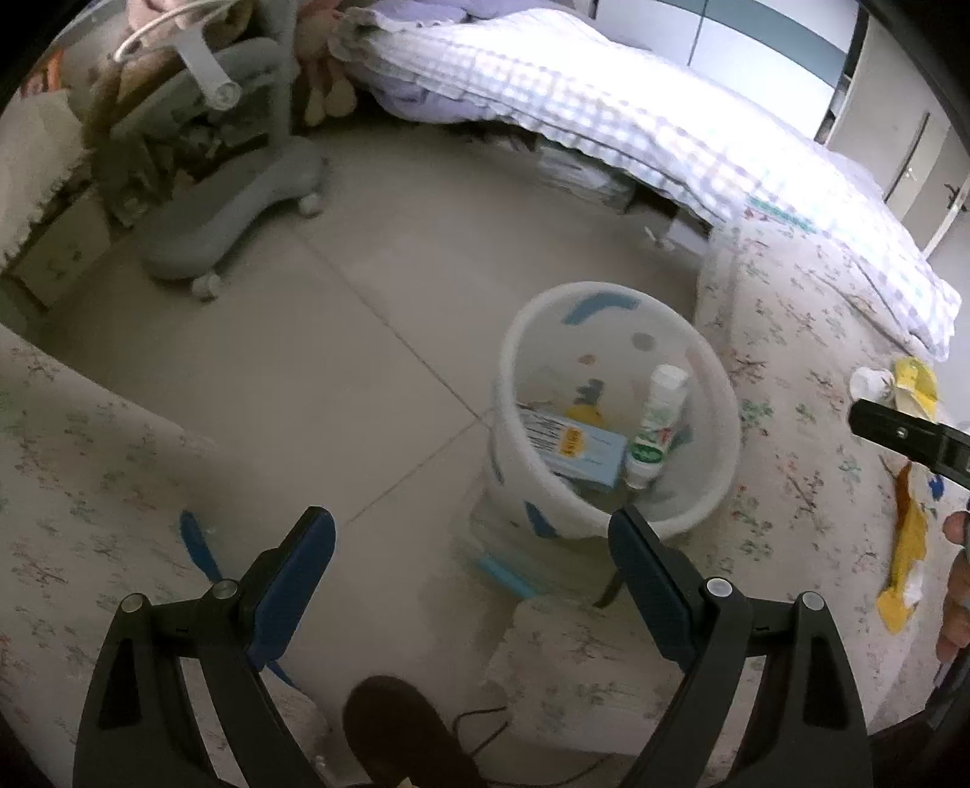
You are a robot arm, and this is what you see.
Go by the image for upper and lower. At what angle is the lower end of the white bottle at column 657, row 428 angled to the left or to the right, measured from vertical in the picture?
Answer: 18 degrees left.
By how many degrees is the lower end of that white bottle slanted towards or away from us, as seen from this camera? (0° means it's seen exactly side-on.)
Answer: 23 degrees away.
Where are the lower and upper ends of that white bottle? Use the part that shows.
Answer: column 635, row 490 and column 675, row 366
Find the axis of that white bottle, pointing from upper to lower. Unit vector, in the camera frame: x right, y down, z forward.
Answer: (-0.10, 0.92, 0.39)
